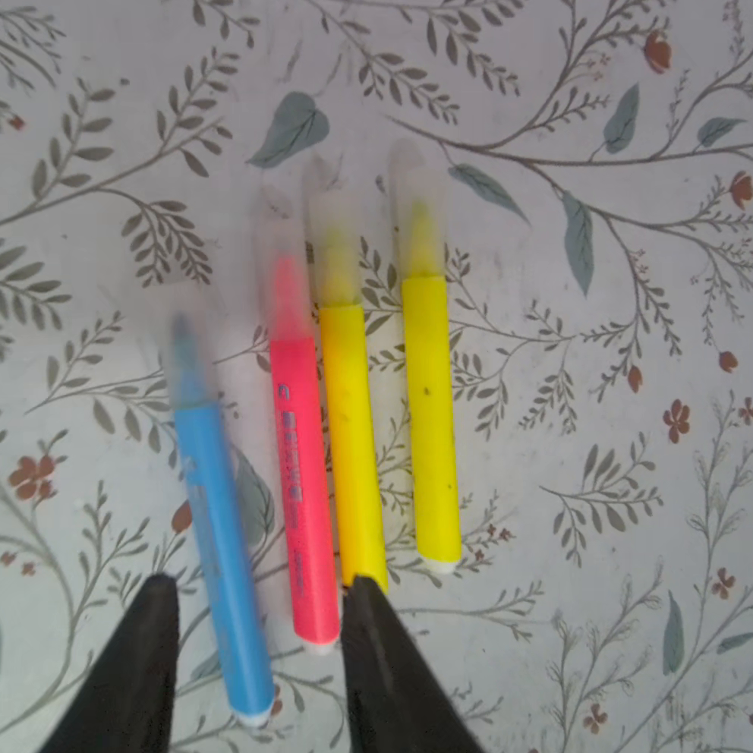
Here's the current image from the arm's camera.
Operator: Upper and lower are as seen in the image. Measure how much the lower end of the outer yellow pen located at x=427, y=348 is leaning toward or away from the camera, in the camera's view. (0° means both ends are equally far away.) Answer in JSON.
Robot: {"direction": "away", "degrees": 3}
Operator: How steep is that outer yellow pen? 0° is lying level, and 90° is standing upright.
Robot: 4°
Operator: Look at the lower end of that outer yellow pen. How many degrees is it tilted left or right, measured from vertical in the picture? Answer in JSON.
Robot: {"direction": "right", "degrees": 3}
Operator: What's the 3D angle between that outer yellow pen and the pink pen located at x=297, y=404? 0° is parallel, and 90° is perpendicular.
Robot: 4°
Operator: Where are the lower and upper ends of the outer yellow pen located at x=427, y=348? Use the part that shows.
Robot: x=440, y=571 and x=414, y=137
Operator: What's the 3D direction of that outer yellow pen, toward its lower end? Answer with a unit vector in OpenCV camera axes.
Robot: [0.05, 1.00, 0.09]
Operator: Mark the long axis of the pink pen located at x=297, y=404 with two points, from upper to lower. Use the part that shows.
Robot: x=276, y=189 and x=321, y=651
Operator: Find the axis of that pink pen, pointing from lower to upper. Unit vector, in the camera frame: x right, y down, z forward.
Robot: [-0.09, -0.99, -0.13]
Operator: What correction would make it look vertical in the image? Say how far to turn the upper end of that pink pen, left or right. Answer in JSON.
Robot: {"turn": "right", "degrees": 6}
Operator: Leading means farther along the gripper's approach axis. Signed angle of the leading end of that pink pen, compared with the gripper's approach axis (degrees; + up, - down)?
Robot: 63
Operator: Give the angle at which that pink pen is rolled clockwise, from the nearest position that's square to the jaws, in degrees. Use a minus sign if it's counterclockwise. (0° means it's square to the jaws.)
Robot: -6
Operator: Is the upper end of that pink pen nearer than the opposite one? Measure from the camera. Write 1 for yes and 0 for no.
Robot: 1
